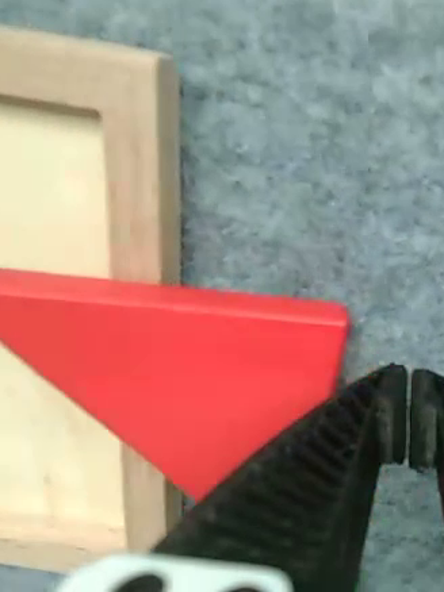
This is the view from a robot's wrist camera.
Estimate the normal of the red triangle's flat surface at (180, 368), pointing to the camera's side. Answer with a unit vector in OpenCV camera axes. (-0.24, 0.46, -0.85)
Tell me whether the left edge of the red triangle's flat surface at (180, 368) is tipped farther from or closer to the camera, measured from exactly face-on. farther
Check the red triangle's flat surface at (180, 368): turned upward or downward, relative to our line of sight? down
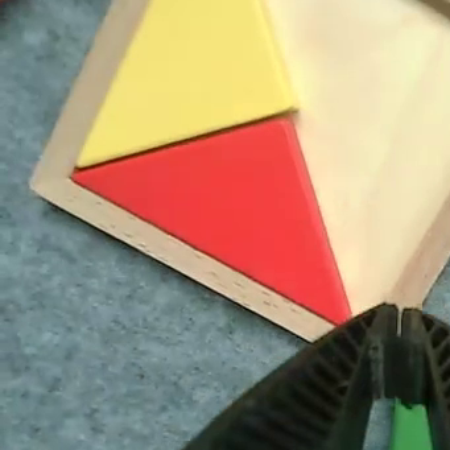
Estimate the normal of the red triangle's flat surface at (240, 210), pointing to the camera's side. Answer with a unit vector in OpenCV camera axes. (-0.34, 0.21, -0.92)
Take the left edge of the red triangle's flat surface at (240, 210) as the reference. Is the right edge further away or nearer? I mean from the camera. nearer
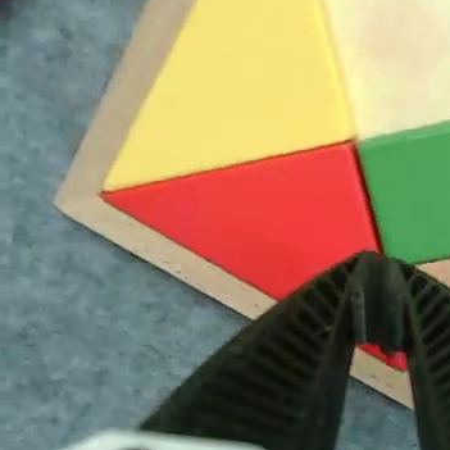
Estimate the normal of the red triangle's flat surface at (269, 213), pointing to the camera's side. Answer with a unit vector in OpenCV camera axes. (-0.33, 0.39, -0.86)
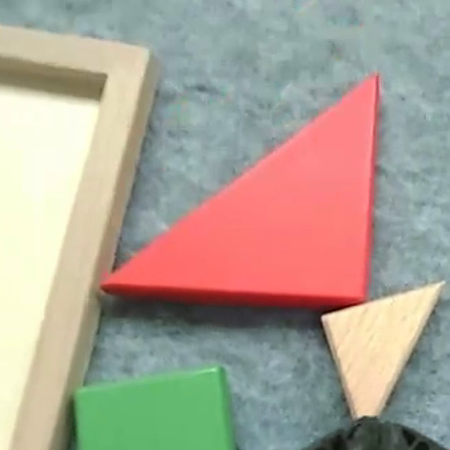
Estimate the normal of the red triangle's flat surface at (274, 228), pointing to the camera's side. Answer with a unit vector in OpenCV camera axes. (-0.22, -0.40, -0.89)
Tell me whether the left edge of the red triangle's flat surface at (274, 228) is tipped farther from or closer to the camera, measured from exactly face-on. farther
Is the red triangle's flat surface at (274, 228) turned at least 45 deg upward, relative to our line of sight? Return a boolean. false
